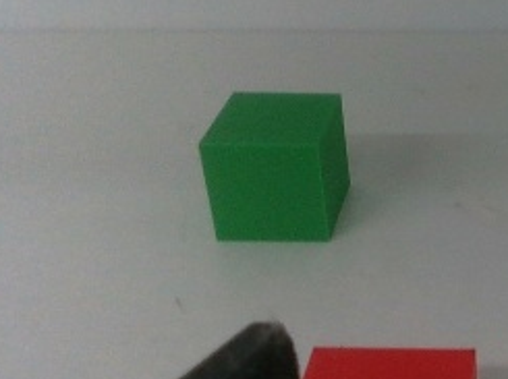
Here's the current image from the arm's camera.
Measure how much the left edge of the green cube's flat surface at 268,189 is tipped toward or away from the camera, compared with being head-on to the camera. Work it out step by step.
Normal (right, down, forward): (-0.25, 0.56, -0.79)
Result: 17 degrees away from the camera

